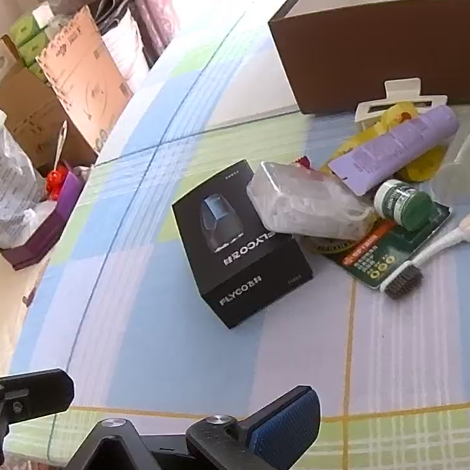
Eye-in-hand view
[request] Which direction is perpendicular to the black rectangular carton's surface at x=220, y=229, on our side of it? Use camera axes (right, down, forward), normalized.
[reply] (-0.45, -0.64, -0.63)
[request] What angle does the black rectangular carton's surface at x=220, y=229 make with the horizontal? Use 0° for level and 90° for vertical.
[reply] 1 degree.
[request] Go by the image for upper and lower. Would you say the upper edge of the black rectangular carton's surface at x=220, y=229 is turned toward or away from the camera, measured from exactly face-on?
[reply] Away from the camera.
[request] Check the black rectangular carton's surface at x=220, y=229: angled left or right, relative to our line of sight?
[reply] Left.
